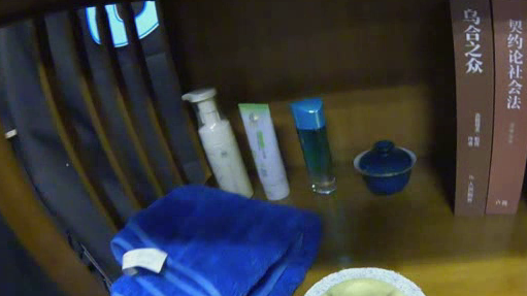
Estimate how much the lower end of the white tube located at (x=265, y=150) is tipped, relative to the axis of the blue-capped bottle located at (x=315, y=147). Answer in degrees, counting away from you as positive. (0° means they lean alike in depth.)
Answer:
-10
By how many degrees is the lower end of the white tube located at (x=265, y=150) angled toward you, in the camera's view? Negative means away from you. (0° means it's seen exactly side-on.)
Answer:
-12
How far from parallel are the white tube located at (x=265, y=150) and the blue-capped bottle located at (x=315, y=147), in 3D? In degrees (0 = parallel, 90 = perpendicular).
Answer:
10 degrees.
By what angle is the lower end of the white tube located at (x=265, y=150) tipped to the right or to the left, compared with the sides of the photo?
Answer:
Right by 16 degrees.
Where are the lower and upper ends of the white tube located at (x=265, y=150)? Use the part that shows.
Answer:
(x=279, y=200) and (x=252, y=101)
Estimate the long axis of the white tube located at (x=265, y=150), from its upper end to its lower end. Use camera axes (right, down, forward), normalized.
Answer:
(0.24, 0.95, 0.19)
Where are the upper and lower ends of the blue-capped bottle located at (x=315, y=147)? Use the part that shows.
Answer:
(x=305, y=99) and (x=325, y=195)
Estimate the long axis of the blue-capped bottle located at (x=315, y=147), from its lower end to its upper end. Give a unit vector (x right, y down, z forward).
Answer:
(-0.23, -0.91, -0.36)
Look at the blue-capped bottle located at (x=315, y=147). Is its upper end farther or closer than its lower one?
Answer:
Closer.
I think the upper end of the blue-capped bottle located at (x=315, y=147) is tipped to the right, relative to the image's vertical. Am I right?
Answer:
No.
